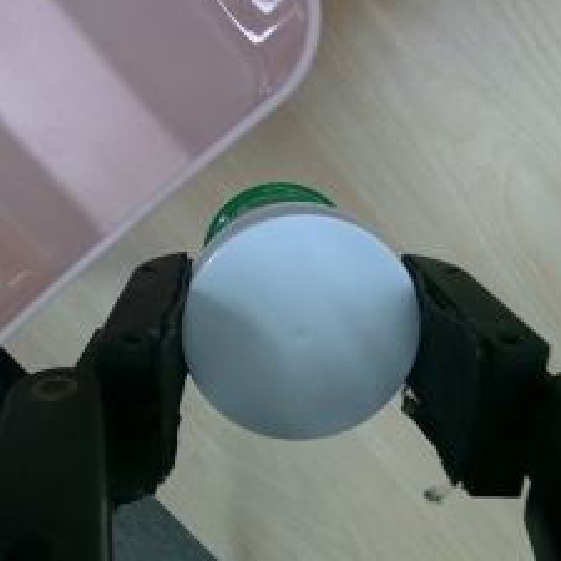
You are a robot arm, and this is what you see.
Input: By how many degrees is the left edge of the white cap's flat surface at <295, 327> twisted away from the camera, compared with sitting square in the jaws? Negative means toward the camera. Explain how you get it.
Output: Normal (right, down, forward): x=0.09, y=0.21, z=-0.97
Line between the fingertips: x=1.00, y=0.00, z=0.07
Result: -1
